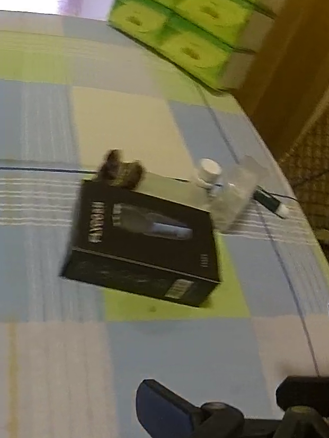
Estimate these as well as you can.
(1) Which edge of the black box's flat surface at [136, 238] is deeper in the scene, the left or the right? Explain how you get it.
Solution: Normal (right, down, forward): (0.38, -0.64, -0.67)
Result: right
